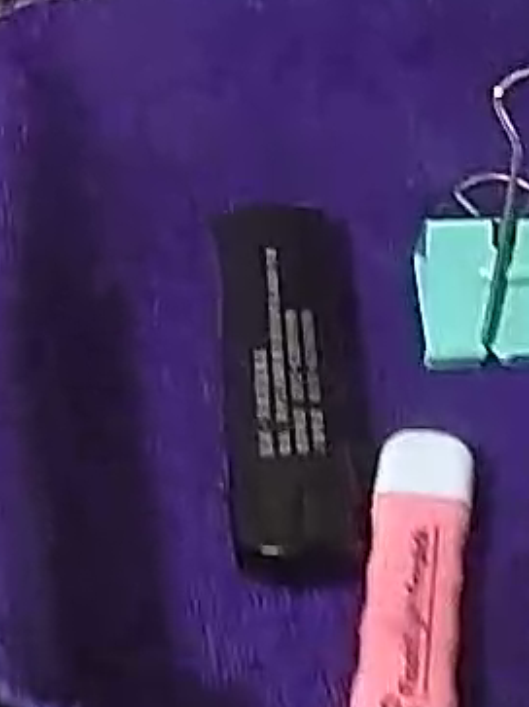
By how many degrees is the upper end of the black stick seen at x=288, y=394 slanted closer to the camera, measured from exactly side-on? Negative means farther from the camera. -40
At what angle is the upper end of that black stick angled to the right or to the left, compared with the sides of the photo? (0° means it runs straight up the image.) To the left by 5 degrees
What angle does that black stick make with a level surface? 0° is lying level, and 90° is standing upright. 1 degree
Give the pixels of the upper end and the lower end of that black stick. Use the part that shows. x=276, y=205 and x=307, y=584
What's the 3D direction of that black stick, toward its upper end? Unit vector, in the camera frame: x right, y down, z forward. x=-0.05, y=-0.76, z=0.65
